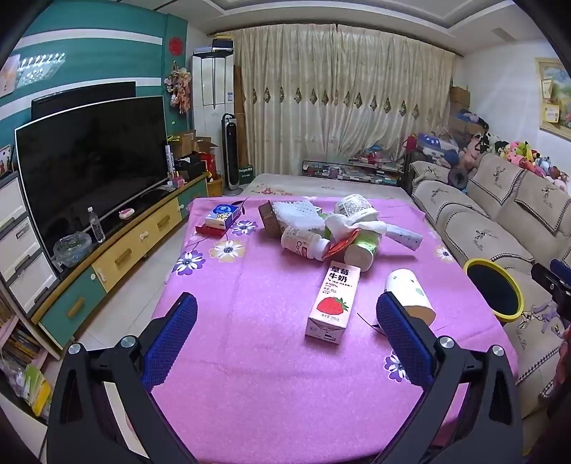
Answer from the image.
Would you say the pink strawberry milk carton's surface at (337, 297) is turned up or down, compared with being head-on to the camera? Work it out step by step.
Normal (right, down, forward): [0.04, -0.86, -0.52]
Result: up
